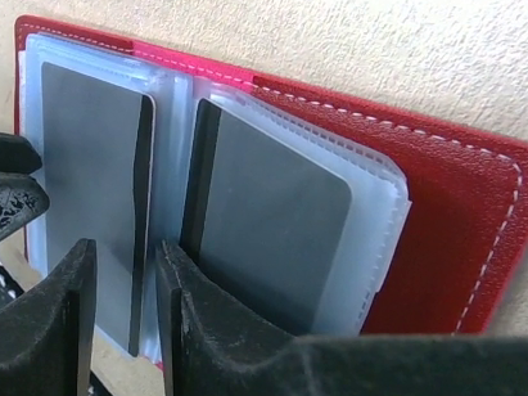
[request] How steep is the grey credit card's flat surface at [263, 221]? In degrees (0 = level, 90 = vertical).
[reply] 10°
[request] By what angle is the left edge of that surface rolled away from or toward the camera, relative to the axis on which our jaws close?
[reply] 58° away from the camera
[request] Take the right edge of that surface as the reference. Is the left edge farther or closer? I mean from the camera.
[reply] farther
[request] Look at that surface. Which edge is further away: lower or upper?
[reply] the lower edge
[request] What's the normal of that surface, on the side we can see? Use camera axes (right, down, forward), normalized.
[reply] (-0.70, 0.19, -0.69)
